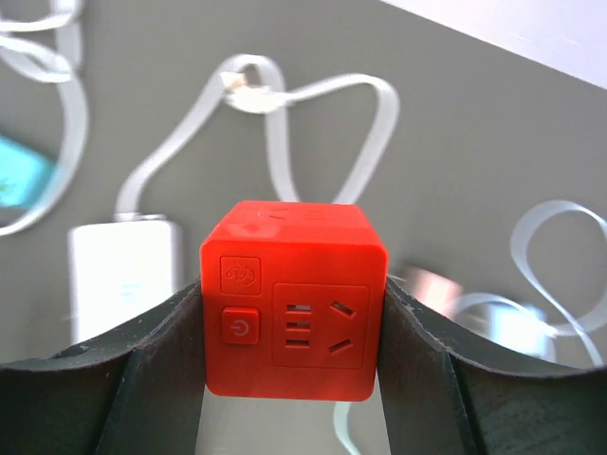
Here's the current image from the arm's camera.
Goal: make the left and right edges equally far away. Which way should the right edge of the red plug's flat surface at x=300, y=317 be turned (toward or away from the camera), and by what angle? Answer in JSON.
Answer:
{"turn": "none", "degrees": 0}
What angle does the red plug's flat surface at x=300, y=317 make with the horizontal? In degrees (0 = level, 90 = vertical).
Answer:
18 degrees
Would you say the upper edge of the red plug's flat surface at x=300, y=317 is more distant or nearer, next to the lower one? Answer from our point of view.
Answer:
nearer
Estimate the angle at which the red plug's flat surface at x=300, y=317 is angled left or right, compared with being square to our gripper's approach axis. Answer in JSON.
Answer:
{"direction": "left", "degrees": 1}
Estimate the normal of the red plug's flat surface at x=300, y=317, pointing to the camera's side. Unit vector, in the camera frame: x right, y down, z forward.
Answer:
[0.00, 0.22, -0.97]
